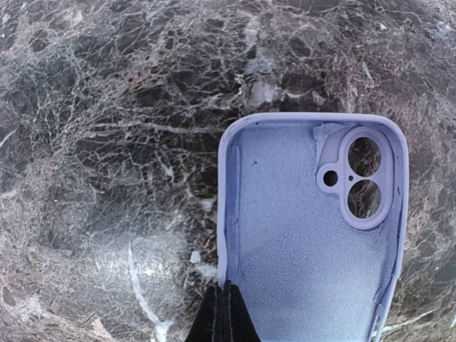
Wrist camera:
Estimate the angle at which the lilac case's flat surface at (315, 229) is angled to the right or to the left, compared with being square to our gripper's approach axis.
left by 3°
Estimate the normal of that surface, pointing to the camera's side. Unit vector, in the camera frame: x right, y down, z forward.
[-0.03, 0.04, -1.00]
